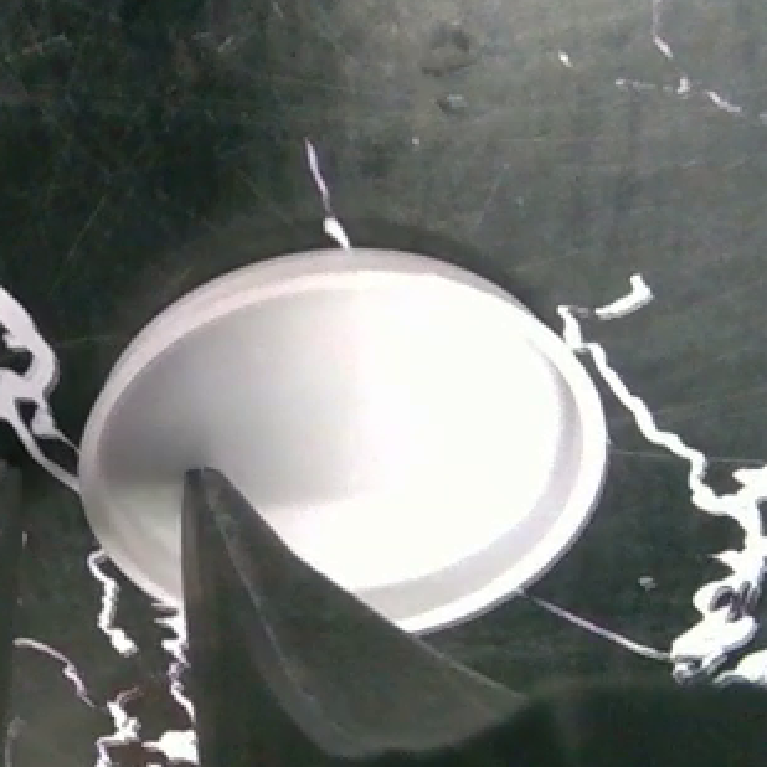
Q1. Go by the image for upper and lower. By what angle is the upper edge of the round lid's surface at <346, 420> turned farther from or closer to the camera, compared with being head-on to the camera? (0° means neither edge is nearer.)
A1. Closer by 43°

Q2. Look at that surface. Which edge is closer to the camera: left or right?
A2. Left

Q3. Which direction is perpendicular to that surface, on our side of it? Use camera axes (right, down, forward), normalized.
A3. x=0.15, y=0.65, z=-0.74

